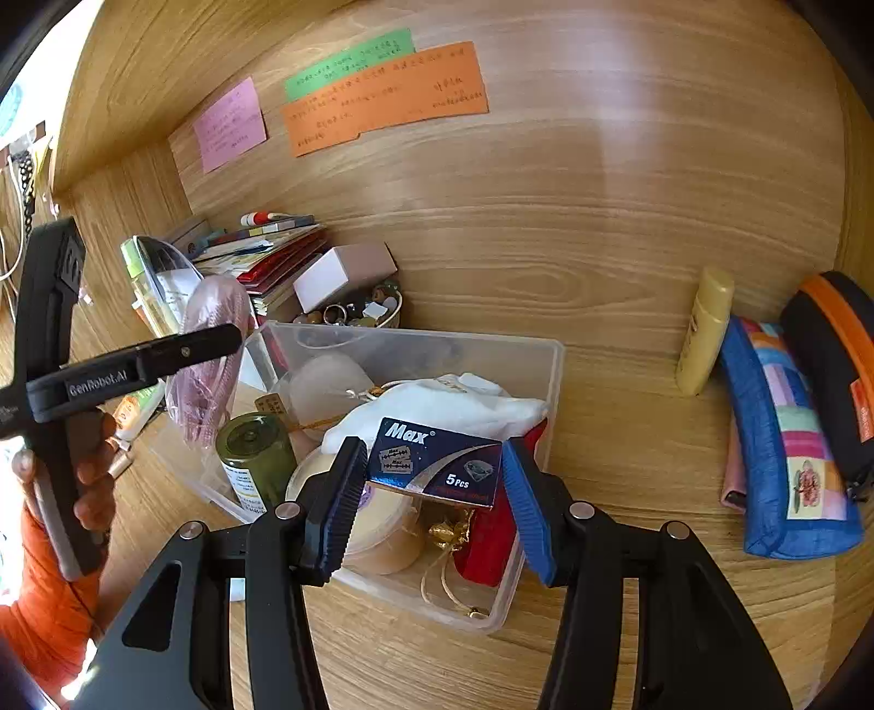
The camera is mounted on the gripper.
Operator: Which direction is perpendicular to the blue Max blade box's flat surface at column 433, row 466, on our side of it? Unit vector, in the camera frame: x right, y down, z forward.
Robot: (0.12, -0.64, -0.76)
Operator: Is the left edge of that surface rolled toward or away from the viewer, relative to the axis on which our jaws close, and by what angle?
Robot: 6° toward the viewer
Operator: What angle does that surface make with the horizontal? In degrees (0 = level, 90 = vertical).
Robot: 21°
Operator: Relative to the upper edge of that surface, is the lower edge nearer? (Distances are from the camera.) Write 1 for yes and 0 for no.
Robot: 1
